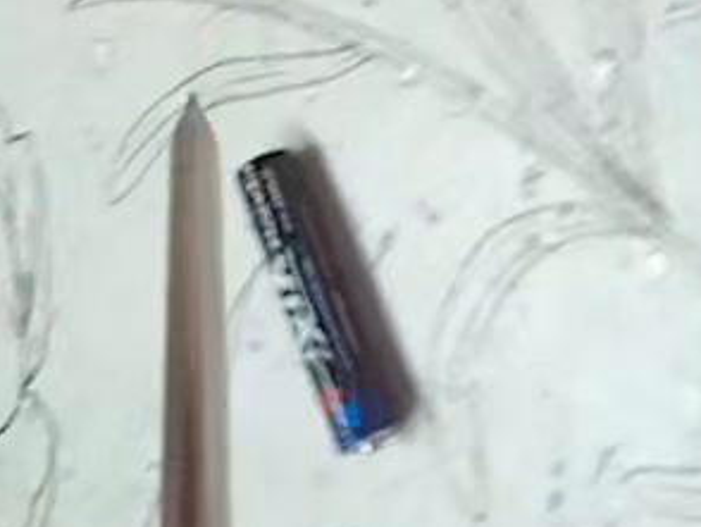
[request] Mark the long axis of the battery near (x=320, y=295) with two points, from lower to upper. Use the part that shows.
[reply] (x=378, y=444) and (x=264, y=153)
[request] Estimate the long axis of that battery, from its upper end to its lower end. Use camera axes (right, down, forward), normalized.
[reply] (0.39, 0.89, -0.24)
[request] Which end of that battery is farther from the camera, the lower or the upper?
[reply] upper
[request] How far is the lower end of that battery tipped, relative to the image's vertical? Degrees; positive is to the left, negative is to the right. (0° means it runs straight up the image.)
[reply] -21
